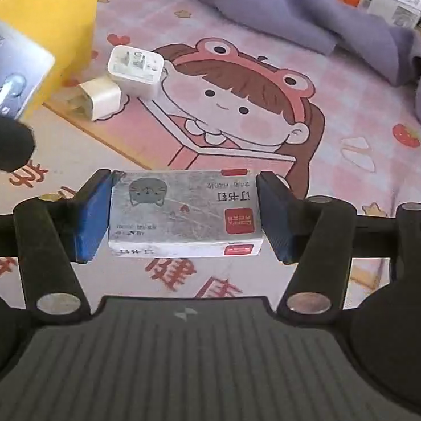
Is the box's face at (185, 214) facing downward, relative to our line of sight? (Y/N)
N
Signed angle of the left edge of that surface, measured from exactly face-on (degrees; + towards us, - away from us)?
-4
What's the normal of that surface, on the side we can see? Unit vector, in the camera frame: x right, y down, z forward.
[-0.02, -0.51, -0.86]
